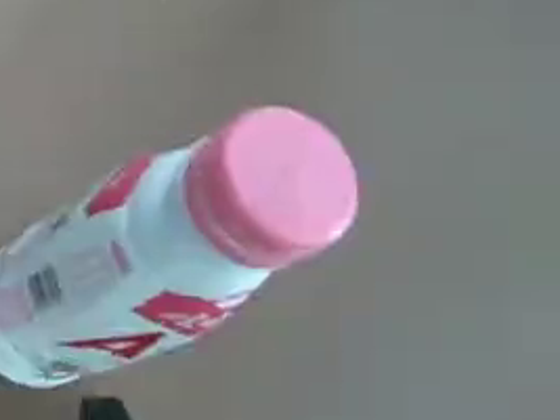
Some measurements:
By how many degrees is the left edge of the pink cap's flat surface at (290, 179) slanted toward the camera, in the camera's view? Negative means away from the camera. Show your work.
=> Normal (right, down, forward): x=0.57, y=-0.25, z=-0.79
Result: 37
